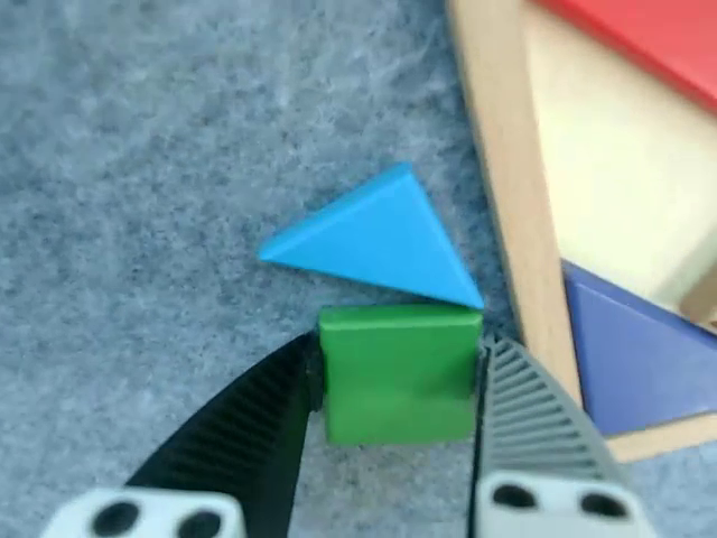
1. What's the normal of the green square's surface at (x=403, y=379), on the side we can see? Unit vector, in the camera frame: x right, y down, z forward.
[0.00, 0.46, -0.89]
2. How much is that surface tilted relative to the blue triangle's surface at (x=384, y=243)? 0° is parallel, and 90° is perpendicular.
2°
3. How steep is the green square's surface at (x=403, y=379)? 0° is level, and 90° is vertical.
0°
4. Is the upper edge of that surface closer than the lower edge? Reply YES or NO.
YES
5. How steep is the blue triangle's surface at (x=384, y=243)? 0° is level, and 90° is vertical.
1°
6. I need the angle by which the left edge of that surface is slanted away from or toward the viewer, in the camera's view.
3° toward the viewer
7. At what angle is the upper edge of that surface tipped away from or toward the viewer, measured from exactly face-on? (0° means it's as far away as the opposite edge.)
23° toward the viewer
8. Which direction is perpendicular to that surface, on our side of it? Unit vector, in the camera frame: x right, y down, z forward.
[-0.01, 0.43, -0.90]
